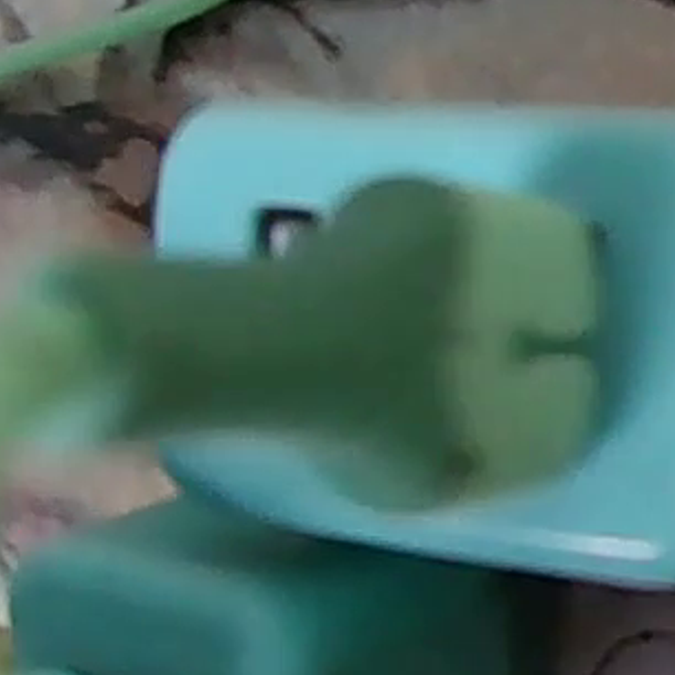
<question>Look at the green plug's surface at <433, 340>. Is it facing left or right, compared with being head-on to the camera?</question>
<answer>Right.</answer>
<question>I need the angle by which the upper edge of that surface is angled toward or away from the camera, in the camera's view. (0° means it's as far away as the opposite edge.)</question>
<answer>Toward by 8°.</answer>
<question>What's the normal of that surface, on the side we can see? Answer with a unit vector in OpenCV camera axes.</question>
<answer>(0.73, 0.09, -0.68)</answer>
